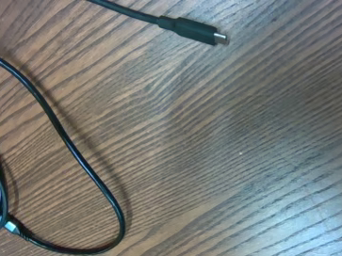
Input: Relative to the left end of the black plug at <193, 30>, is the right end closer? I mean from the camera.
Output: yes
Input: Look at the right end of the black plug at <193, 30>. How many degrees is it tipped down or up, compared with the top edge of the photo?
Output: 17° down
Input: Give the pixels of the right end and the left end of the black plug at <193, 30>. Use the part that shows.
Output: <228, 41> and <158, 19>
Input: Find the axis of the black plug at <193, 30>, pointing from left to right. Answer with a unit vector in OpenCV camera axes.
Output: x=0.92, y=0.33, z=-0.21
